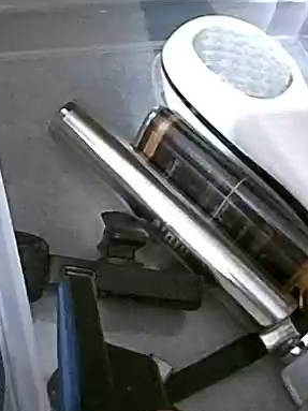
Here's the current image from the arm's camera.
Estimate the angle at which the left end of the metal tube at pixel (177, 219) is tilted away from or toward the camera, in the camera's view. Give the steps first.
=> Ends: left (61, 109); right (292, 329)
Axis, right to left (right, down, forward): x=-0.71, y=-0.67, z=0.21
Result: away from the camera by 10 degrees
